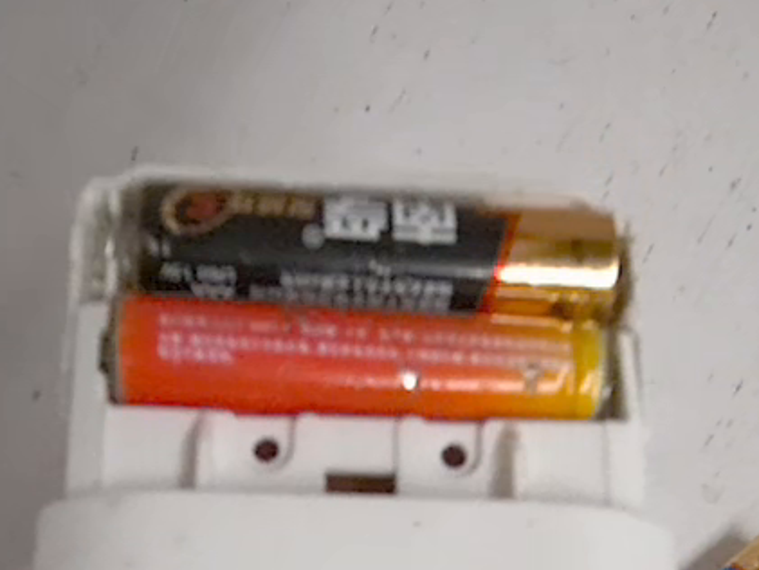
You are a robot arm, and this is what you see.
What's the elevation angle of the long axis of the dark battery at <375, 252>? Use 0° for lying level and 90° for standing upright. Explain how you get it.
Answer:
Ends: right <627, 265>; left <123, 239>
Axis, left to right (right, down, forward): x=0.99, y=0.05, z=0.09
Up: x=0.01, y=-0.45, z=-0.89
Result: 5 degrees.
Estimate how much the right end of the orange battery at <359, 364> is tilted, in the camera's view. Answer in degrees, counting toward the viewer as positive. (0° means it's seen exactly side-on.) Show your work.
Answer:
Ends: right <608, 379>; left <110, 348>
Axis, left to right (right, down, forward): x=0.99, y=0.07, z=0.13
Result: -7
